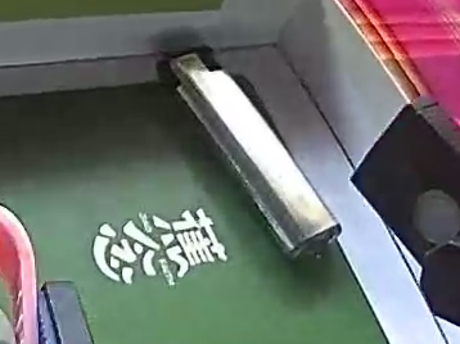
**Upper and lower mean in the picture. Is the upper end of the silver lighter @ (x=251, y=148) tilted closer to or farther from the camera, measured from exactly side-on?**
Farther from the camera.

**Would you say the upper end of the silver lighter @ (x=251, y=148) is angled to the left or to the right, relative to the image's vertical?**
To the left.

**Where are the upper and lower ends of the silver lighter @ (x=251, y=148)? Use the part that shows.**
(x=177, y=47) and (x=321, y=250)

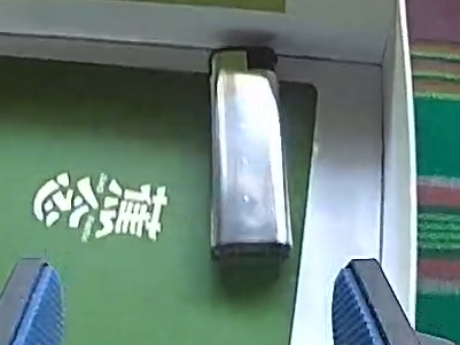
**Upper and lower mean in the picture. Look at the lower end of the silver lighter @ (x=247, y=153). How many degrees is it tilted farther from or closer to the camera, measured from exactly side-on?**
Closer to the camera by 39 degrees.

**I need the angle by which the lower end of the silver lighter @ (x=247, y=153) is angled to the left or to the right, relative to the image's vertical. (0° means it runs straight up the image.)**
To the right by 2 degrees.

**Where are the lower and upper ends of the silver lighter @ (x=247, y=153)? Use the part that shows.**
(x=250, y=258) and (x=243, y=48)

